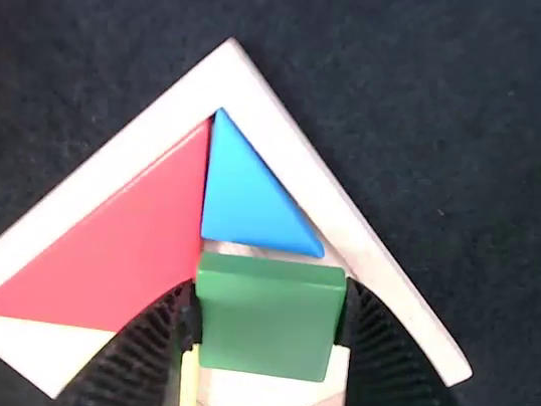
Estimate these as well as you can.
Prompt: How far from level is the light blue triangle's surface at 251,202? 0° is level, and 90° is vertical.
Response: 1°

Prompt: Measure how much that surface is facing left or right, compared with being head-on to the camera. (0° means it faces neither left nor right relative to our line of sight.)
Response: 5° left

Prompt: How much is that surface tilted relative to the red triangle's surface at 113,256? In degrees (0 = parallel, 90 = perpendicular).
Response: 3°

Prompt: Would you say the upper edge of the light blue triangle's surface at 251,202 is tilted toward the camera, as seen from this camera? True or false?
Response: true

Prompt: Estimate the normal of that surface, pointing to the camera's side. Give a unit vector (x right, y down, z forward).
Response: (-0.04, 0.40, -0.91)

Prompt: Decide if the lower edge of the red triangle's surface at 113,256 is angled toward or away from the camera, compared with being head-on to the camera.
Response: away

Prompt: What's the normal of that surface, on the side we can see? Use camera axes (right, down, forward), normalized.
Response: (0.00, 0.43, -0.90)

